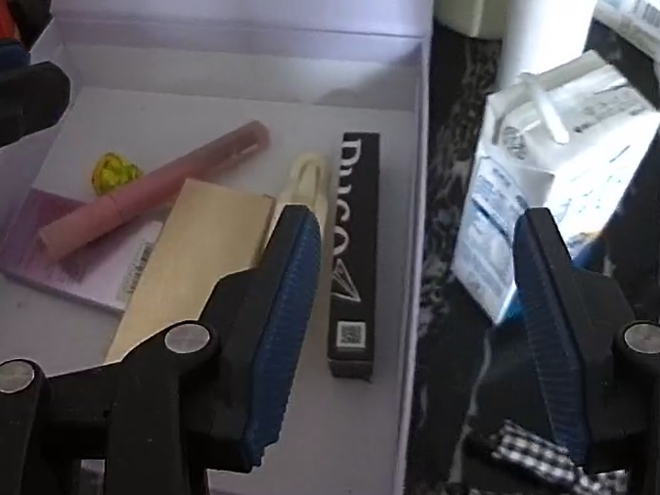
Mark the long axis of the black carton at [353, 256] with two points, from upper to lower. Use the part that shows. [361, 131] and [347, 380]
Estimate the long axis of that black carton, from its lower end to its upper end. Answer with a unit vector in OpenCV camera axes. [0.08, -0.87, 0.48]
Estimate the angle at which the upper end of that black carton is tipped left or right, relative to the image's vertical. 3° right
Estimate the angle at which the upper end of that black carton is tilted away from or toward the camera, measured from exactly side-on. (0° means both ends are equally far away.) 30° away
